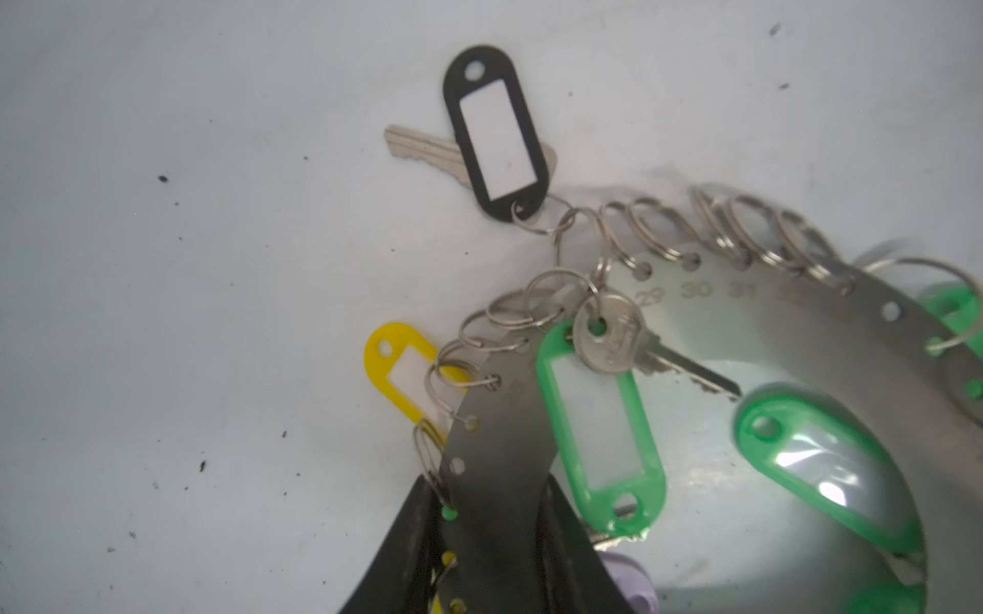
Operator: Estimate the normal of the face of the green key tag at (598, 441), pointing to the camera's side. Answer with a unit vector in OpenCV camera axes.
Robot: x=0.00, y=-0.03, z=-1.00
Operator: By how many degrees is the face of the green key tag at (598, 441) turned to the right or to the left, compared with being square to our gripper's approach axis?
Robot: Left by 2°
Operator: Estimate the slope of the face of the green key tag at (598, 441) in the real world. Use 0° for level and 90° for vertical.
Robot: 11°
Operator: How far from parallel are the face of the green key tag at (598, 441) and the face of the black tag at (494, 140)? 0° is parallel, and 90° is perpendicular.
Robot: 11°
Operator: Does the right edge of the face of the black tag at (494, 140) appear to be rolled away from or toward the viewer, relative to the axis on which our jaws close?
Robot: Toward
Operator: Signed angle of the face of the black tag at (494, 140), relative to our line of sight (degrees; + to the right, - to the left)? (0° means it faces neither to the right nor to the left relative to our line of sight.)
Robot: -8
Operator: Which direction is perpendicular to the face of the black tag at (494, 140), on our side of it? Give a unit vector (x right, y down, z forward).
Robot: x=-0.14, y=0.10, z=-0.99
